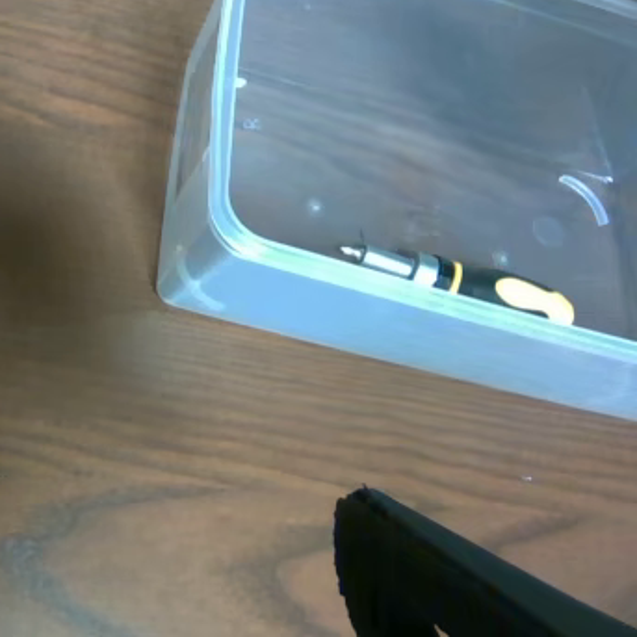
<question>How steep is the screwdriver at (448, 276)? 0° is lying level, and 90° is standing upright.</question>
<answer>17 degrees</answer>
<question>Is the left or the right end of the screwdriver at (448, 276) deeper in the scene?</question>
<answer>right</answer>
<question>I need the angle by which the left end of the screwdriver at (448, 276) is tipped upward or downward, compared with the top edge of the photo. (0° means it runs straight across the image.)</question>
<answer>14 degrees up</answer>
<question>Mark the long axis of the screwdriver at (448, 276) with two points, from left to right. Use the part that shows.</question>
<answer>(340, 248) and (579, 308)</answer>
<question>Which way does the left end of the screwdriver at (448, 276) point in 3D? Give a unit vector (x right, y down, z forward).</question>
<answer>(-0.95, -0.28, -0.16)</answer>
